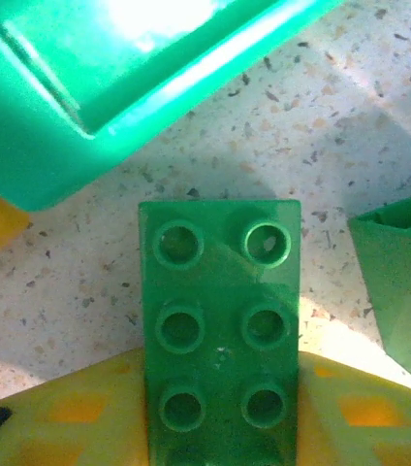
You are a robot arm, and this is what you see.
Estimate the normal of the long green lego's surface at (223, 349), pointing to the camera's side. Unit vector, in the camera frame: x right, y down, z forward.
x=0.03, y=0.11, z=-0.99
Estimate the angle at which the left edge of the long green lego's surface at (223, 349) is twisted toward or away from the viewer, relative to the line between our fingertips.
Toward by 5 deg
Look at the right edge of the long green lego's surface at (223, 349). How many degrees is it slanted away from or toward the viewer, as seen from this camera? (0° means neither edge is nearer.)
Away by 5 deg
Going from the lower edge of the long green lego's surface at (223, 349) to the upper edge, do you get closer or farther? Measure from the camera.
Closer
